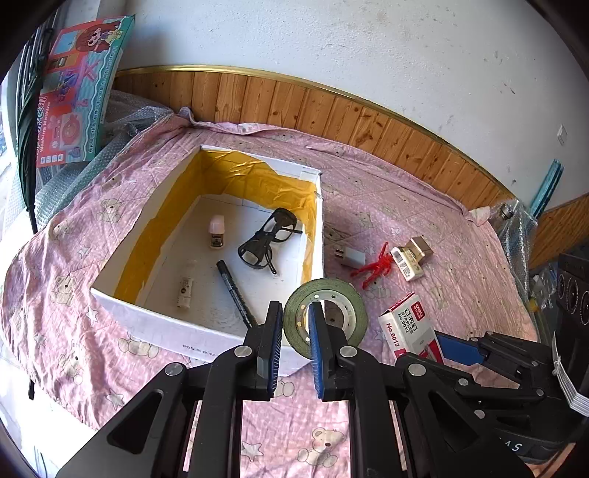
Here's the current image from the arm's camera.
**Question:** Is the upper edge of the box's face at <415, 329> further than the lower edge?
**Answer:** Yep.

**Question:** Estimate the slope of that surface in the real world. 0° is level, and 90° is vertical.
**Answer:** 11 deg.

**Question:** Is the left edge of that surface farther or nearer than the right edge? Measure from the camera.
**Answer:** Nearer.

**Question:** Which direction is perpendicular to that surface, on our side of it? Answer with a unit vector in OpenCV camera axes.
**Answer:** [0.34, -0.51, -0.79]

